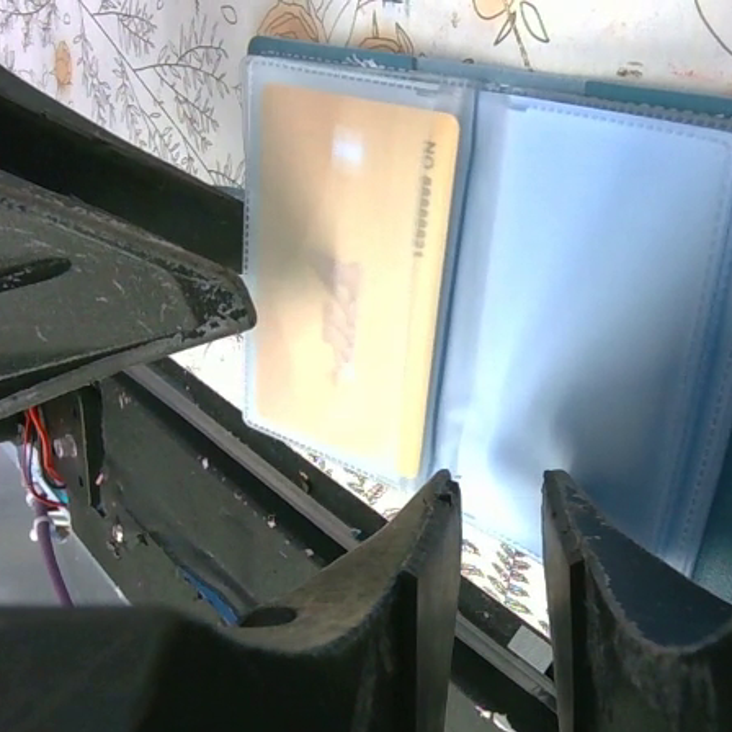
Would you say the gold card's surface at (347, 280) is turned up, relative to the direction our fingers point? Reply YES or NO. YES
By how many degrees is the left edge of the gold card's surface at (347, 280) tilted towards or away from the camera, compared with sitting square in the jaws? 29° away
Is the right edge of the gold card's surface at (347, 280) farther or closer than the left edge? closer
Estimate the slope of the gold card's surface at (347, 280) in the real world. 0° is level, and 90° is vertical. 12°
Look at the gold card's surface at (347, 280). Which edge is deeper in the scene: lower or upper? lower
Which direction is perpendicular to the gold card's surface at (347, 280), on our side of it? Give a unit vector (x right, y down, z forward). [-0.64, 0.22, -0.74]
